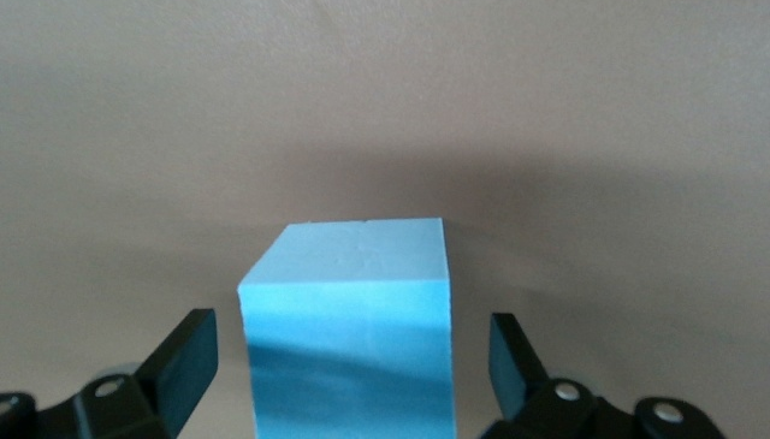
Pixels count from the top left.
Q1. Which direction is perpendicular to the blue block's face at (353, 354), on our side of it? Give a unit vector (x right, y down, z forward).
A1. x=-0.06, y=0.27, z=-0.96

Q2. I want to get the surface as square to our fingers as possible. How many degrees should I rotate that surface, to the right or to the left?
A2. Turn it to the right by 4°

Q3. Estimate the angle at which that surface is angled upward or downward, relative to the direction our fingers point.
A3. Downward by 1°

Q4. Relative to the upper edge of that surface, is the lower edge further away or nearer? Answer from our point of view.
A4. Further away

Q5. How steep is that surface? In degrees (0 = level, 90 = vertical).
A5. 1°

